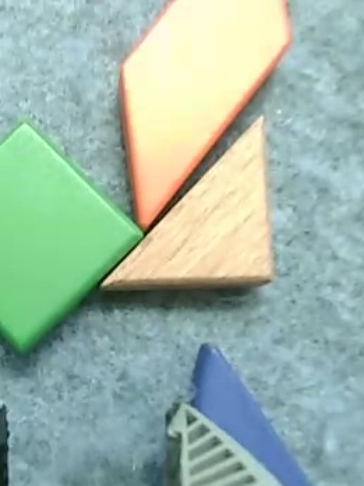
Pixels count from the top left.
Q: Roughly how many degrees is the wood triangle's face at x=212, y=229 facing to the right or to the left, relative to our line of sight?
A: to the right by 14 degrees
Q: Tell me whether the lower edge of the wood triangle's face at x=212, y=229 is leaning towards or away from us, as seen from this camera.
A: towards us
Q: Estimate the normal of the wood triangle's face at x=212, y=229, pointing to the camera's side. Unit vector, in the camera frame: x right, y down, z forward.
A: (0.19, -0.25, -0.95)
